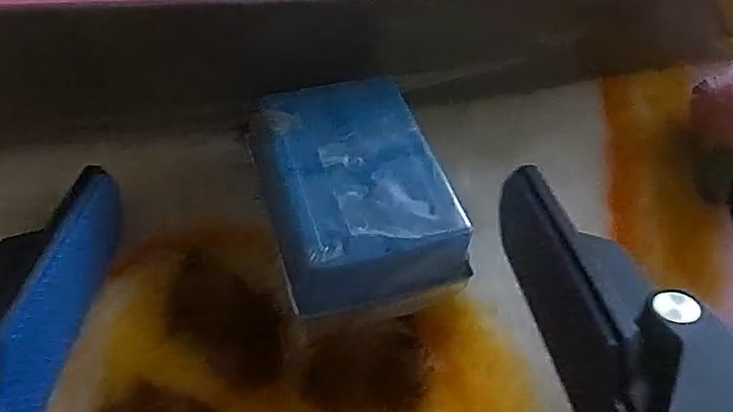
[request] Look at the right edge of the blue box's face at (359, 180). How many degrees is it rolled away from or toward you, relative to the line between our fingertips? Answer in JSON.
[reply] {"direction": "away", "degrees": 4}
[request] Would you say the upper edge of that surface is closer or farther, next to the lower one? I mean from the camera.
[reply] farther
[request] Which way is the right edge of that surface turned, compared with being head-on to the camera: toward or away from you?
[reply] away
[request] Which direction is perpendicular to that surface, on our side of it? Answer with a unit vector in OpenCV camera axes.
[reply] [0.15, -0.59, -0.79]
